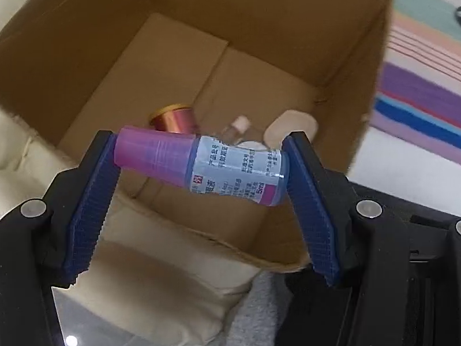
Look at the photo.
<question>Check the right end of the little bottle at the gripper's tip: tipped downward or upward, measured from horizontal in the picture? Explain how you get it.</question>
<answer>Ends: right <286, 182>; left <116, 140>
Result: Down.</answer>
